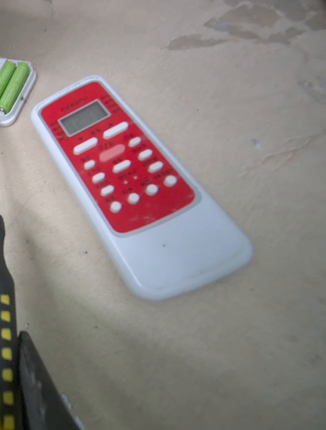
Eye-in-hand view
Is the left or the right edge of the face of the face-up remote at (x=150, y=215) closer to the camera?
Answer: the left edge
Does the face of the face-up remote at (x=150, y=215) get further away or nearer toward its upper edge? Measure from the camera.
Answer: further away
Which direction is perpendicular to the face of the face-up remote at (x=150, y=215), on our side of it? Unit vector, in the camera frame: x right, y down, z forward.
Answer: x=0.28, y=-0.37, z=-0.89
